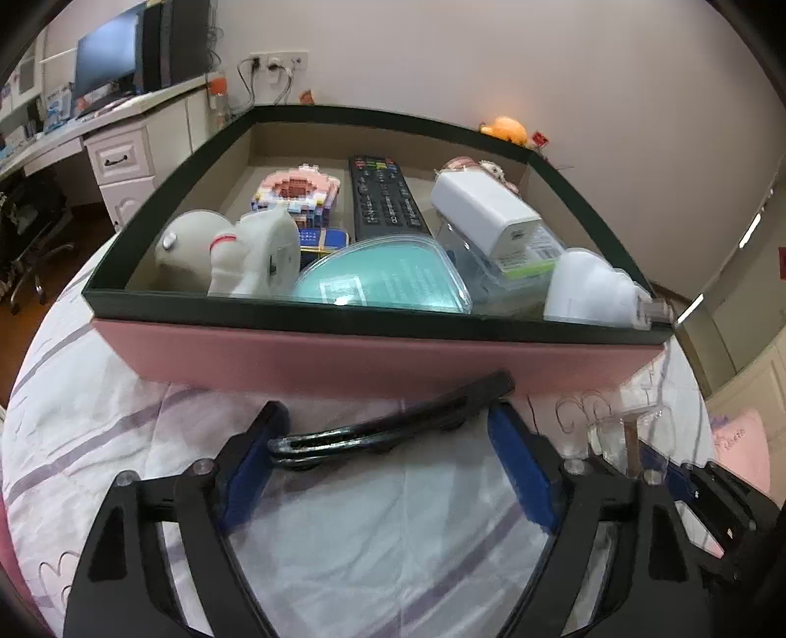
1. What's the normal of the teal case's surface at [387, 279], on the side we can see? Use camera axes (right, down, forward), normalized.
x=0.09, y=-0.54, z=-0.83
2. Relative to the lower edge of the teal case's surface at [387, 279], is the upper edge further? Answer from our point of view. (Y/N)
Y
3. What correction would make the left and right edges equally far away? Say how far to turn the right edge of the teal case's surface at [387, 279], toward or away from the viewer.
turn it toward the viewer by 6 degrees
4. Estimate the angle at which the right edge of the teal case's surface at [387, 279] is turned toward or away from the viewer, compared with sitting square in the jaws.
away by 3 degrees
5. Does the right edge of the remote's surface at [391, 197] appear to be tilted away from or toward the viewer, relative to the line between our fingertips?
away
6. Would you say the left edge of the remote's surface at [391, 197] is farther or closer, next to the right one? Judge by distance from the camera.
closer
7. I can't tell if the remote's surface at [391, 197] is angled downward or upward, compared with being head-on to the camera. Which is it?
up
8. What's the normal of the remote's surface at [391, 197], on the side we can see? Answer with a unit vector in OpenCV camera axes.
x=0.17, y=-0.66, z=-0.73
